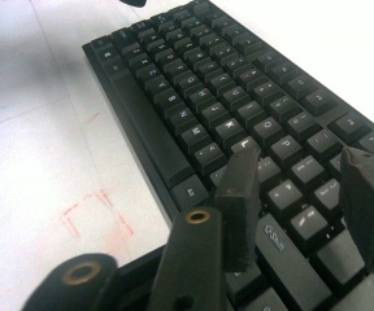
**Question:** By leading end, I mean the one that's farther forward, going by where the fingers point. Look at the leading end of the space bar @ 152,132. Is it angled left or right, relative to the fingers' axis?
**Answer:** left

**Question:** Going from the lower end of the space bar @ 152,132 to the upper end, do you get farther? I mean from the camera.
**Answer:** yes

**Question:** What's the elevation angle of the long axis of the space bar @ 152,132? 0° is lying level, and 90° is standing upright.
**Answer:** 1°

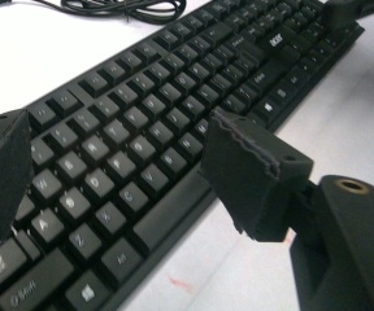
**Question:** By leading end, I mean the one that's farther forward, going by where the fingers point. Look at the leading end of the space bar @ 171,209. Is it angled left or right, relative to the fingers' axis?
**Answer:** right

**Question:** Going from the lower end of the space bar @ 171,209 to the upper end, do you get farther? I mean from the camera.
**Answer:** yes

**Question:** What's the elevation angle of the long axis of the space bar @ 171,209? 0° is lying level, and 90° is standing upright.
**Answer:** 0°

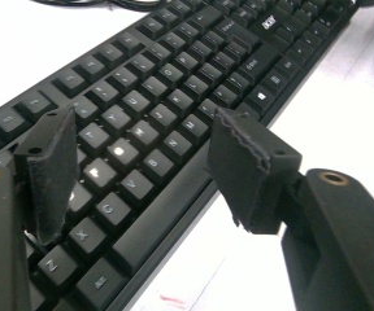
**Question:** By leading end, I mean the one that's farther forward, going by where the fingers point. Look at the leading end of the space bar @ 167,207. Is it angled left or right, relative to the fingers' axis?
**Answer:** right

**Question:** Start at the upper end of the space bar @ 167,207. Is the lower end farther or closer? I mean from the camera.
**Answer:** closer

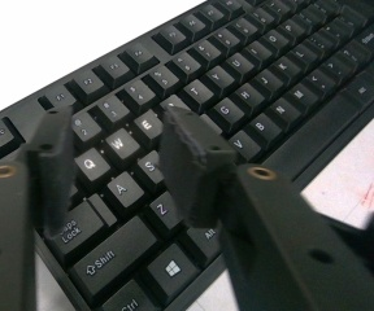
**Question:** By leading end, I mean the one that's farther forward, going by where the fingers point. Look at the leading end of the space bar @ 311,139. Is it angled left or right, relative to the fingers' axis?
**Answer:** right

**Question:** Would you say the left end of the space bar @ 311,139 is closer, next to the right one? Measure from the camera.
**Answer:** yes

